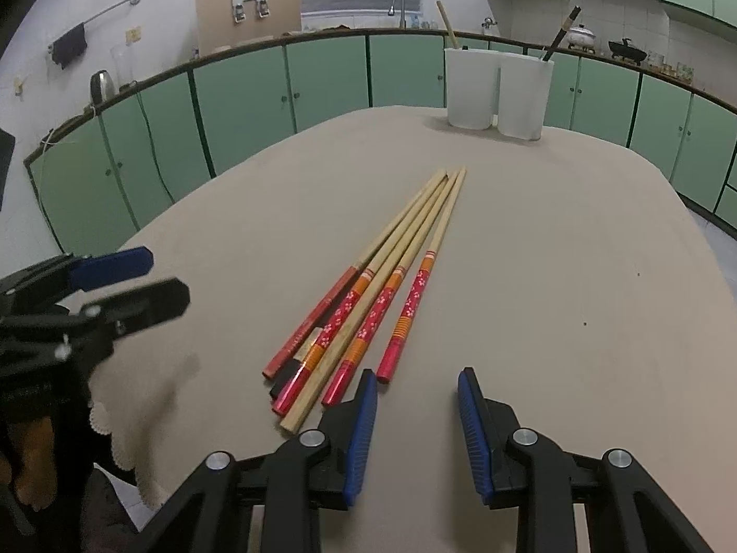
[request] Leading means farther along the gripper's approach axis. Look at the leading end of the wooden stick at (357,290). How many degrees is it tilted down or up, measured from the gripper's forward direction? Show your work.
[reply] Ends: upper (445,172); lower (276,413)
Axis, lower to upper (right, down, forward): (0.42, -0.60, 0.68)
Fingers: (0.15, -0.20, 0.97)
Result: Up by 28 degrees
